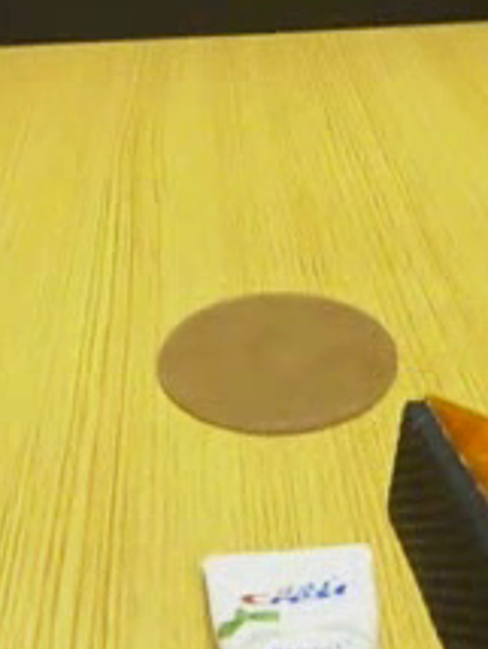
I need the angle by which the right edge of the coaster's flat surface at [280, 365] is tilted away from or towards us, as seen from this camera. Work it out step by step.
Normal (right, down, forward): [-0.04, -0.77, -0.64]
Result: 1 degree towards us
